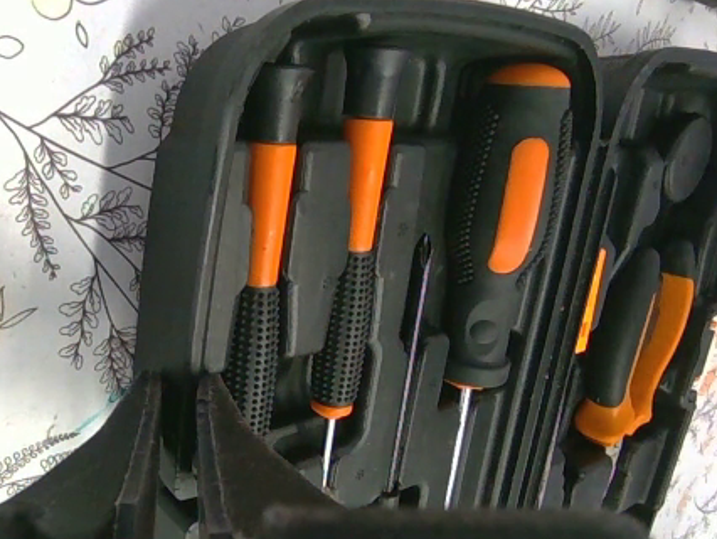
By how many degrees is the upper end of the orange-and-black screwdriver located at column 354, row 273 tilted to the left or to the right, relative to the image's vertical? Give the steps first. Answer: Ends: upper column 386, row 47; lower column 323, row 488
Result: 8° to the right
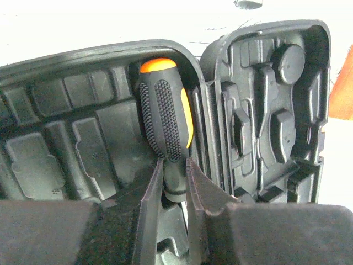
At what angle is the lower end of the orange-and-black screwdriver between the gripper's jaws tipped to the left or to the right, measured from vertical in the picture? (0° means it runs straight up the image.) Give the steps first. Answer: Ends: lower column 174, row 162; upper column 155, row 58
Result: 11° to the right
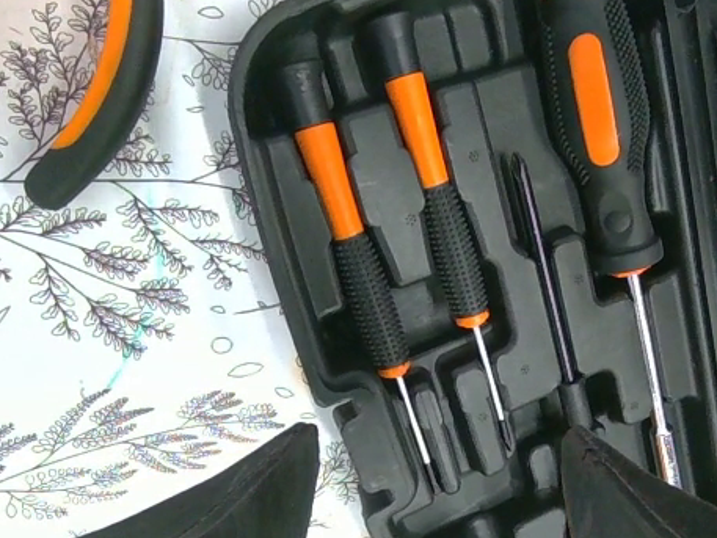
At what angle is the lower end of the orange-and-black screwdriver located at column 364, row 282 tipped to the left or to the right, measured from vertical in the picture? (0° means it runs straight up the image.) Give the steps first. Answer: Ends: lower column 435, row 489; upper column 286, row 50
Result: 19° to the right
